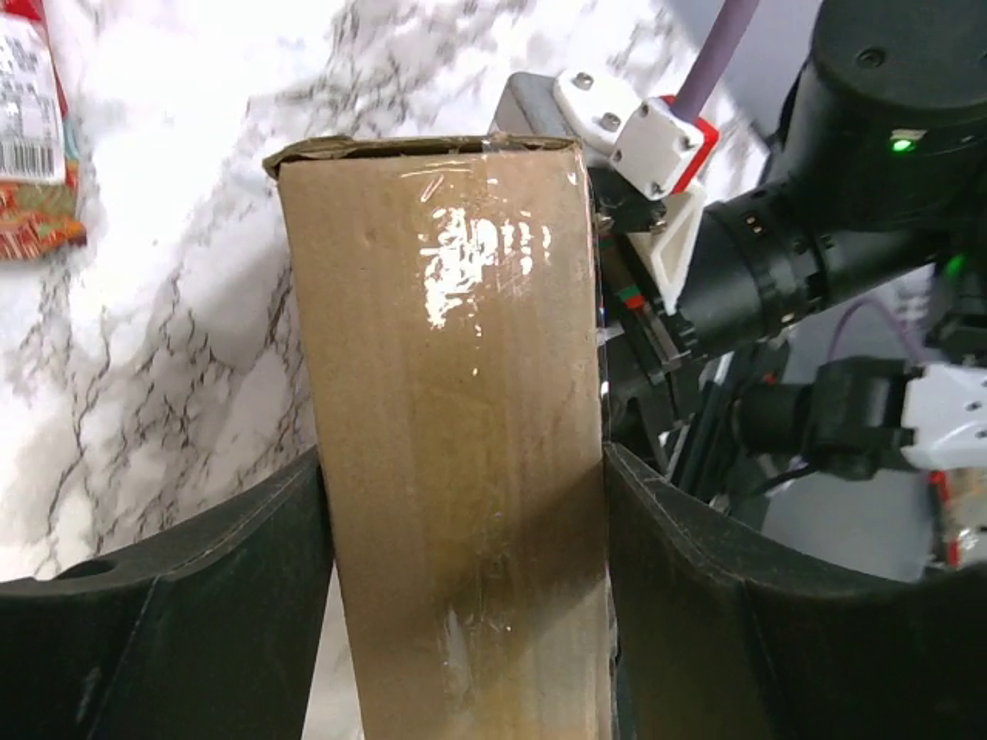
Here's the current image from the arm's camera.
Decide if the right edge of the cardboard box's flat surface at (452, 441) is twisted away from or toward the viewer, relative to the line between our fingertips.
Away
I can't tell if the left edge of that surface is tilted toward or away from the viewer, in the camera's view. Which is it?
Toward
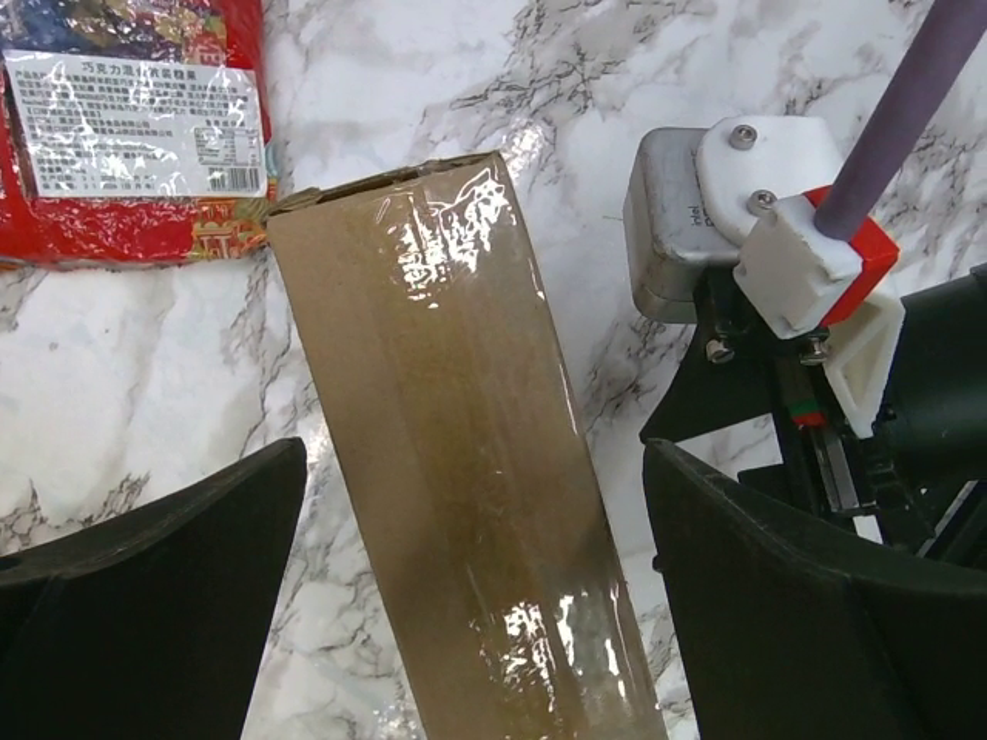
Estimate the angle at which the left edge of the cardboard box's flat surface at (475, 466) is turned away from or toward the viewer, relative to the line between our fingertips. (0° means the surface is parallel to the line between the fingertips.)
6 degrees toward
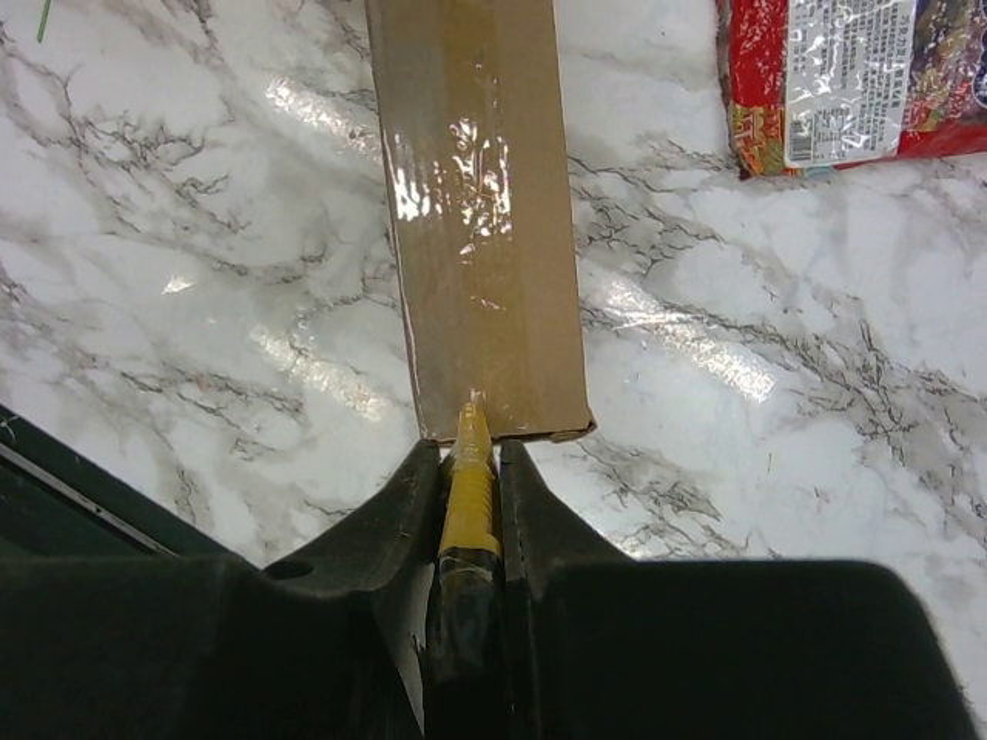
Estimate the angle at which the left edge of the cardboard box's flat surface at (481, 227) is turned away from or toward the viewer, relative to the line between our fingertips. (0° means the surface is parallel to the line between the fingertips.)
1 degree away
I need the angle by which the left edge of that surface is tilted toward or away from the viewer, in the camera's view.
2 degrees away
